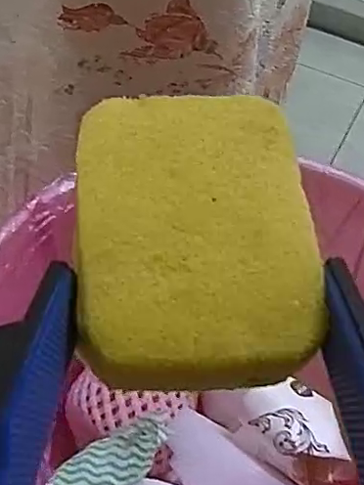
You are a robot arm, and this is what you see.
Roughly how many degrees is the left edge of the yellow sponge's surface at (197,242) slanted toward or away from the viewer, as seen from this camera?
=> 4 degrees toward
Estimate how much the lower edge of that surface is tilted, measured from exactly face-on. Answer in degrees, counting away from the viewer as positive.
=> -27
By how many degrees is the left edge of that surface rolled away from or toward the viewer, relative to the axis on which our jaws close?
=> 3 degrees toward
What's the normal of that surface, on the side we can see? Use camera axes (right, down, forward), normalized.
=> [0.05, -0.45, -0.89]
